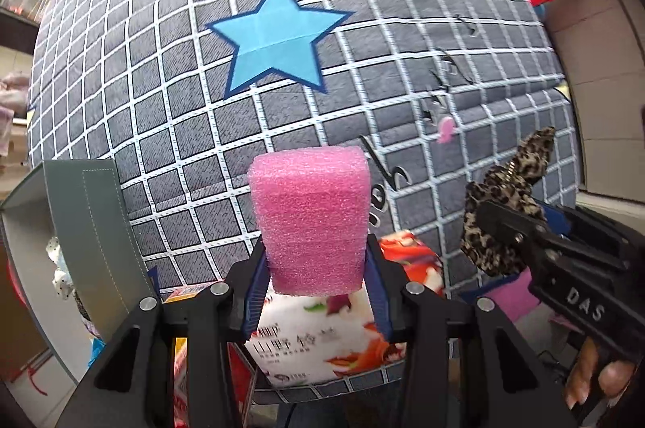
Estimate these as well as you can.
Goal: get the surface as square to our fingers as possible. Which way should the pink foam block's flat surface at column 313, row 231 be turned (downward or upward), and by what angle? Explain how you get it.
Normal (right, down, forward): x=0.06, y=0.57, z=-0.82
Fingers: x=-0.03, y=-0.40, z=0.92
Result: Turn it 12 deg upward
